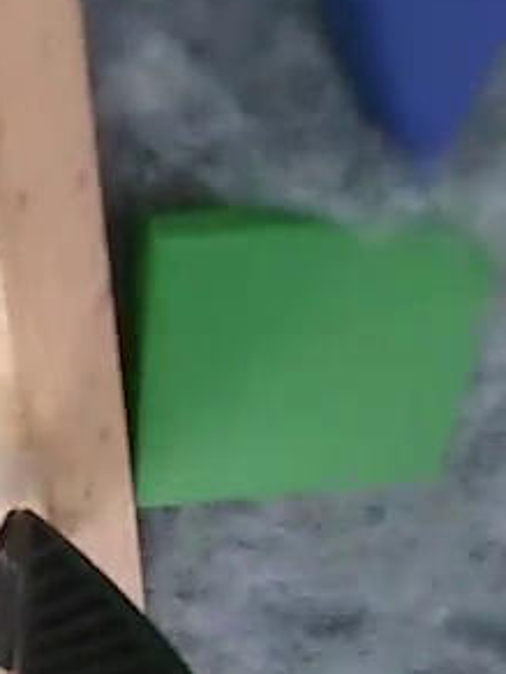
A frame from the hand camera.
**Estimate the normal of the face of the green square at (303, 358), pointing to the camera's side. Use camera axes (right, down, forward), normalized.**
x=0.41, y=0.50, z=-0.76

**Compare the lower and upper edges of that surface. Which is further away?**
the lower edge

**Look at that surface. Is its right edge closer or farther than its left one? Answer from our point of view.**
farther

